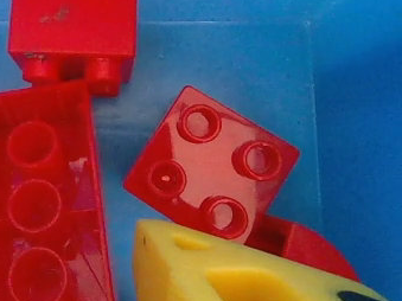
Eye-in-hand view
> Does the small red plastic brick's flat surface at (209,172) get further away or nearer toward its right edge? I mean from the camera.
Further away
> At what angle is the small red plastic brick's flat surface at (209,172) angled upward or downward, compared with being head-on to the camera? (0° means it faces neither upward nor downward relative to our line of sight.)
1 degree up
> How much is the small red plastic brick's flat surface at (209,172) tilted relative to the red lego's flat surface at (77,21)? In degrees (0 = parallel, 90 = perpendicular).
8 degrees
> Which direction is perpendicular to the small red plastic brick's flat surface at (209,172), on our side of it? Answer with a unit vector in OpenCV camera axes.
x=0.13, y=-0.06, z=-0.99
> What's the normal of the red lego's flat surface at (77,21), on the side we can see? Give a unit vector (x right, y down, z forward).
x=0.19, y=0.06, z=-0.98
